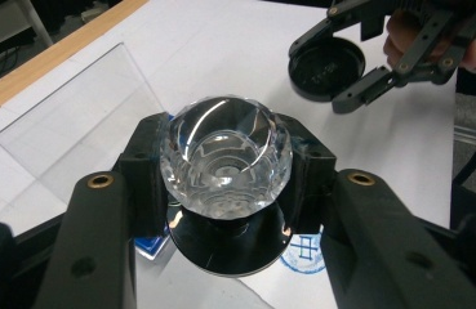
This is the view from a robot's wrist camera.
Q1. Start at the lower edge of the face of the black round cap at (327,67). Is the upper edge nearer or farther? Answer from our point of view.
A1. farther

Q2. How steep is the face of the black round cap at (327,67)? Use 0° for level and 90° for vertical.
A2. 26°

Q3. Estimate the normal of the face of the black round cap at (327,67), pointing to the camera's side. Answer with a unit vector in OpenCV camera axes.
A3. (-0.17, -0.26, -0.95)

